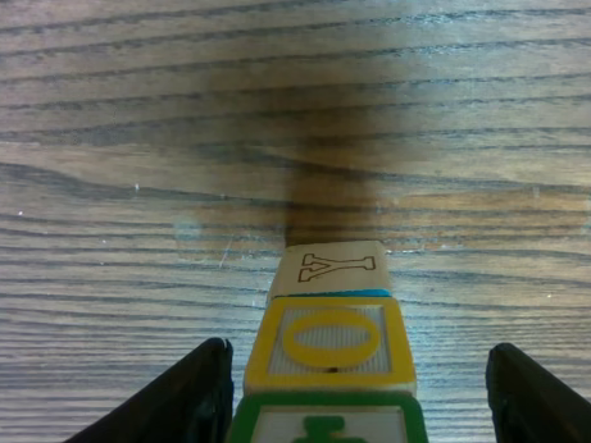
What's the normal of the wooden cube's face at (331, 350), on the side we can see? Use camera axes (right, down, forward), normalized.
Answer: (-0.06, -0.93, -0.37)
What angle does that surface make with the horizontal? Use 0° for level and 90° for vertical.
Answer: 87°
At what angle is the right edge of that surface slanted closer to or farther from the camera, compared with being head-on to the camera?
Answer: closer to the camera by 3°
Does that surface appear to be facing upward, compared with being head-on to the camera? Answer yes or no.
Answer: yes
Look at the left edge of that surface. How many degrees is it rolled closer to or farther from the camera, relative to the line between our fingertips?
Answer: 0°
